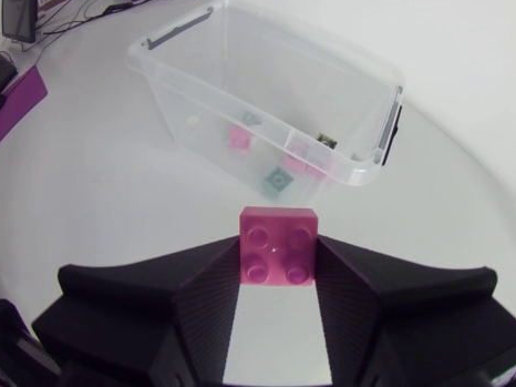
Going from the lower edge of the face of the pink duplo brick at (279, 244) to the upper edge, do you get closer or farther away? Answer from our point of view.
closer
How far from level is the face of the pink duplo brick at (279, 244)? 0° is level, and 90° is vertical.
32 degrees
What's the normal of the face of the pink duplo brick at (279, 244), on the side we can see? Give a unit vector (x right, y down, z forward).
x=-0.06, y=0.09, z=-0.99
